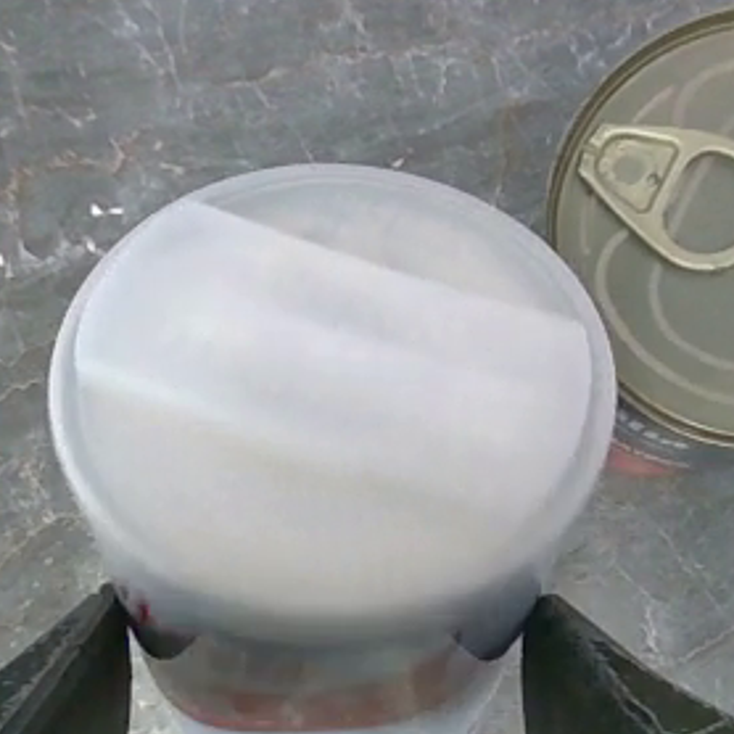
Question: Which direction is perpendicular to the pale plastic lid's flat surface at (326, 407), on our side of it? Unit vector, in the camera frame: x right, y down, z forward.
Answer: [0.05, -0.32, -0.94]

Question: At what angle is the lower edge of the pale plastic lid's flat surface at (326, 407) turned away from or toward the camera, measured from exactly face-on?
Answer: Toward by 17 deg.

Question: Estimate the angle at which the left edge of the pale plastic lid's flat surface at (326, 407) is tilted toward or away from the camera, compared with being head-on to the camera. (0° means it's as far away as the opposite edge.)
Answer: Toward by 1 deg.

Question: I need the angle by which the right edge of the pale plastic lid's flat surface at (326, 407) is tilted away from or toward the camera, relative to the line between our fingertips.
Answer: Away by 1 deg.

